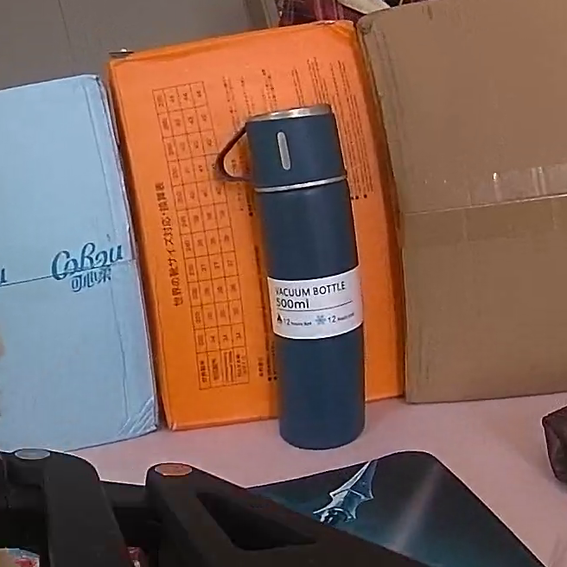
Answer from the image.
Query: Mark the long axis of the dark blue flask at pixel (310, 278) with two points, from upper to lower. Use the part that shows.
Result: (279, 110) and (322, 448)
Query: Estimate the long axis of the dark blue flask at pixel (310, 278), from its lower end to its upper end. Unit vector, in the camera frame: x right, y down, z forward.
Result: (-0.14, -0.97, -0.19)
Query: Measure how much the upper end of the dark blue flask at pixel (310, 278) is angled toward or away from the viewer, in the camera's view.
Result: 12° toward
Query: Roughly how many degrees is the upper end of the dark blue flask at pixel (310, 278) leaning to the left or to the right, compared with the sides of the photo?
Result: 7° left
